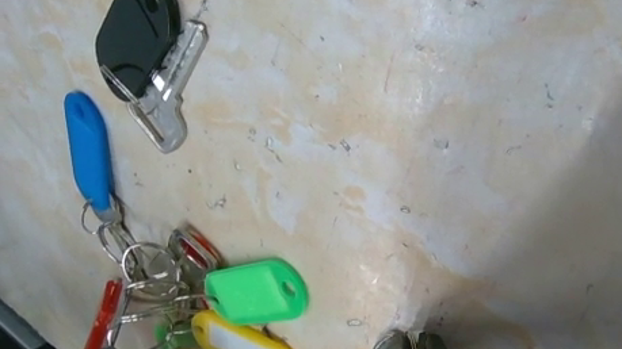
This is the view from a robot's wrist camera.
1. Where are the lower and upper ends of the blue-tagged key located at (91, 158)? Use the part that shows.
(102, 221) and (80, 92)
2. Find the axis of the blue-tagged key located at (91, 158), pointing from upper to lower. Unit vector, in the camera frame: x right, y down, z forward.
[-0.09, 0.88, 0.46]
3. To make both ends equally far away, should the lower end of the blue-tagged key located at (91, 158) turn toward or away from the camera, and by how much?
Turn it 27° toward the camera
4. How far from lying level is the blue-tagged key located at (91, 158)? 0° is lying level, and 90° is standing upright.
4°
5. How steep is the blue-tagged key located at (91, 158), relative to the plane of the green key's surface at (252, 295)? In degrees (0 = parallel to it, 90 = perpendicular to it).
1°
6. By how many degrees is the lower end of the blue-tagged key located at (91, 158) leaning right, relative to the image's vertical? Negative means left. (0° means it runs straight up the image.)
10
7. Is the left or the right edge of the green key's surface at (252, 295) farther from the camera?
The left edge
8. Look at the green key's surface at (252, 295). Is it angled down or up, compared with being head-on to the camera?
Down
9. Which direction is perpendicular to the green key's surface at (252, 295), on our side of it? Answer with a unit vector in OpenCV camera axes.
[-0.61, 0.32, -0.73]
